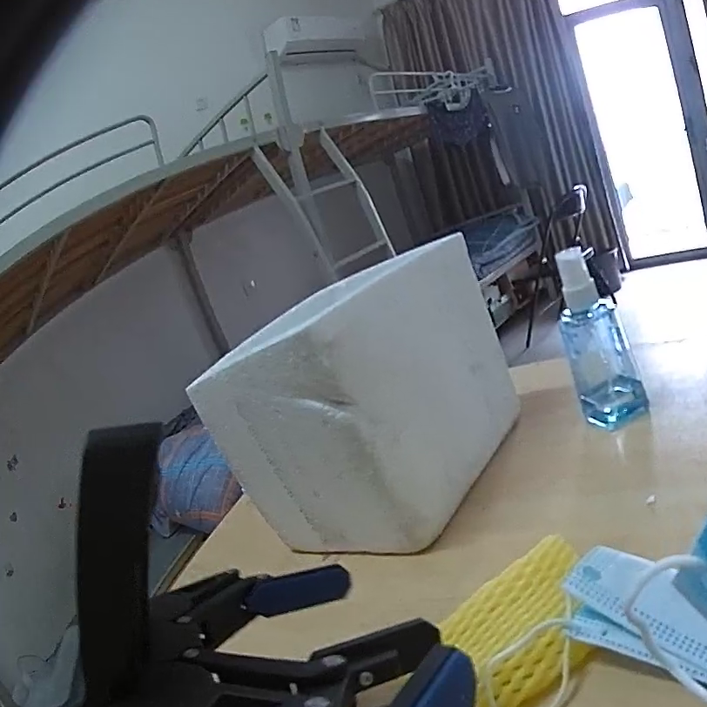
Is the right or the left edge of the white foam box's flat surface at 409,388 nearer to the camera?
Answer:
Left.
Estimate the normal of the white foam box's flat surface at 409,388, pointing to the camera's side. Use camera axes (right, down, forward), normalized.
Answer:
x=0.65, y=-0.18, z=-0.74
